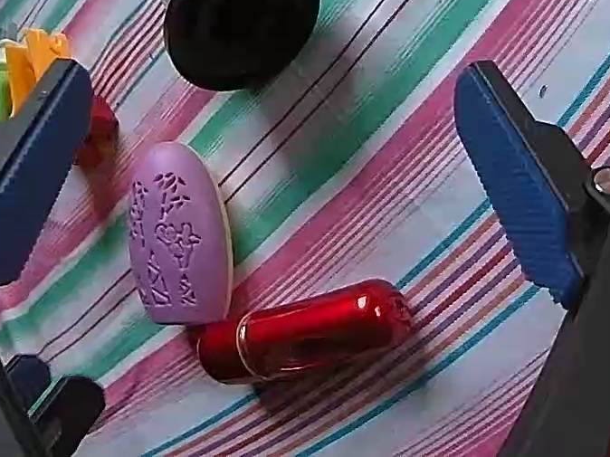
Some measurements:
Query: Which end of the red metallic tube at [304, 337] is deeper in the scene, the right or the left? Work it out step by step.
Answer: Ends: left [196, 359]; right [410, 306]
Axis, right to left (right, down, forward): x=-0.85, y=0.33, z=0.42
Result: Left.
